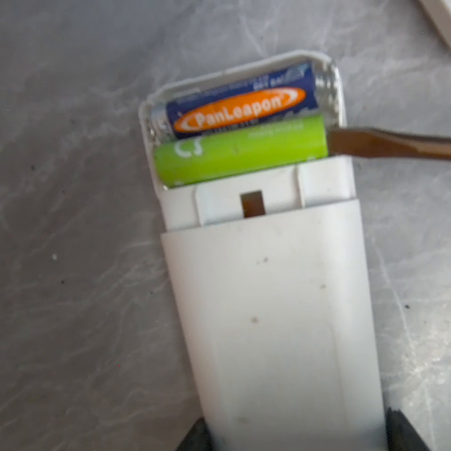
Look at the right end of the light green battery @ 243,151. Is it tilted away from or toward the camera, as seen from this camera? toward the camera
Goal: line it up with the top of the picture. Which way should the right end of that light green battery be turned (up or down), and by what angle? turn it down by 12°
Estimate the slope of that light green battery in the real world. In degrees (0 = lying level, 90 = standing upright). 1°
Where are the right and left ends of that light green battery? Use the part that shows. 326,134 and 156,169
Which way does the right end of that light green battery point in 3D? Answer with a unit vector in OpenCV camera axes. x=0.93, y=-0.18, z=-0.33
